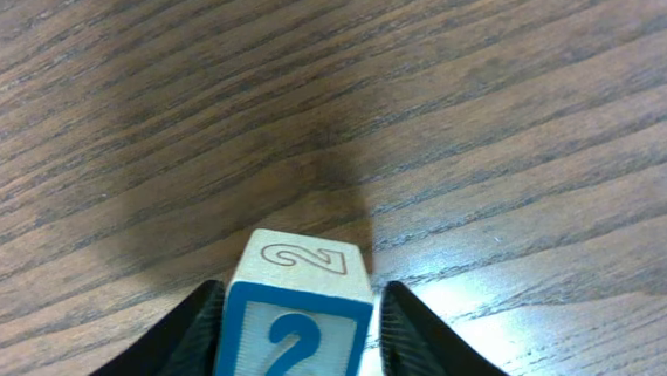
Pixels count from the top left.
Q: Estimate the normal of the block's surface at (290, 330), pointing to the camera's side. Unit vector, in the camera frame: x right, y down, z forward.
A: (0.08, 0.18, -0.98)
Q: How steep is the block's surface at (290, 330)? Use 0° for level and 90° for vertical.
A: 3 degrees
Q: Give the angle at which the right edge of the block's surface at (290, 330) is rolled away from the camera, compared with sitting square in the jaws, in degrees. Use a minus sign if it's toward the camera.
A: -1
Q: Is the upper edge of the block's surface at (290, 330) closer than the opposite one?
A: Yes
